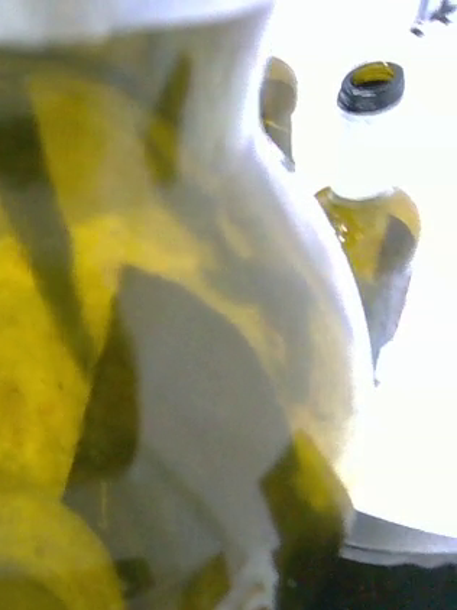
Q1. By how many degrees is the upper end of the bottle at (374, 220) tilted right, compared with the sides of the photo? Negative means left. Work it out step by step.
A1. Ends: upper (355, 66); lower (392, 365)
Result: -7

